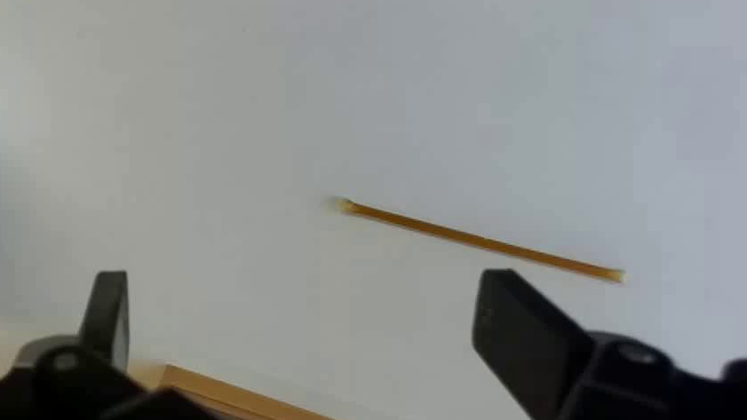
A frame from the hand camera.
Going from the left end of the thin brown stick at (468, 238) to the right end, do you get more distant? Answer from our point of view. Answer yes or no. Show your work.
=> Ends: right (623, 279); left (337, 204)
Axis, left to right (right, down, forward): x=0.94, y=0.26, z=0.20
Result: yes
